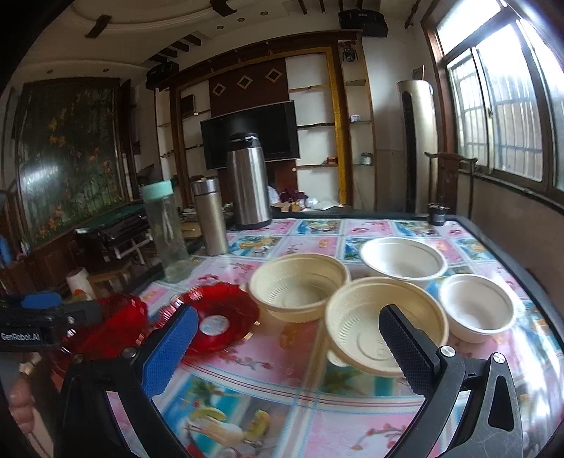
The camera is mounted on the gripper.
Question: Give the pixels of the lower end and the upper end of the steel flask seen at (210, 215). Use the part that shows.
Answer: (219, 255) and (203, 175)

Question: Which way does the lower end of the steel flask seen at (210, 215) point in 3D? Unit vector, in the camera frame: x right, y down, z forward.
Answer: x=0.12, y=0.95, z=0.29

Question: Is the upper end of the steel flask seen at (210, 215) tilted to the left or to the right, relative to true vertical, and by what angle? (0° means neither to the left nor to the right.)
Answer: 0°

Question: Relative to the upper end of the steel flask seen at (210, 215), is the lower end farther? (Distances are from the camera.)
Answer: yes

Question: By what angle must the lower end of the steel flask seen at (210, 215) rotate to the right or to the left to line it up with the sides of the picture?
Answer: turn it to the left by 11°

